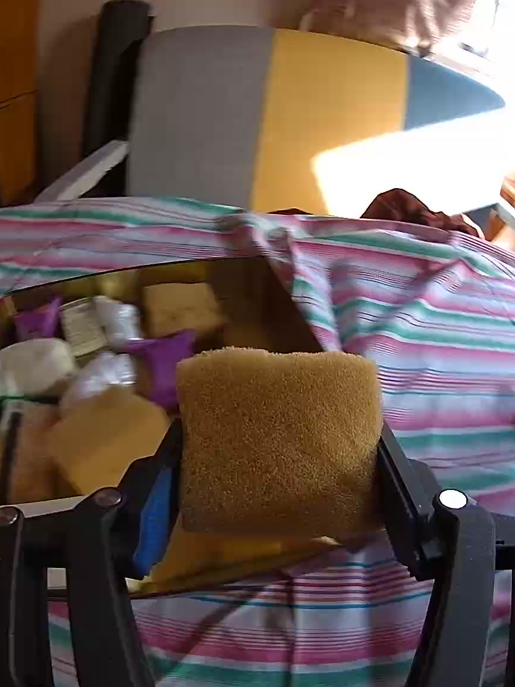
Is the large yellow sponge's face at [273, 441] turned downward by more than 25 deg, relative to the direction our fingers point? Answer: No.
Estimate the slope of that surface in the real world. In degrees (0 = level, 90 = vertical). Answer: 26 deg.
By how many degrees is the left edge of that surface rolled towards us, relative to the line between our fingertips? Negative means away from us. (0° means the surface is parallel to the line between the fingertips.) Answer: 4
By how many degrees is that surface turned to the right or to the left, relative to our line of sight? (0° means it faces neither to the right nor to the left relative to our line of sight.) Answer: 4 deg right.
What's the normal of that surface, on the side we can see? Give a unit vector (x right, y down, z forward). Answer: (0.04, -0.34, -0.94)
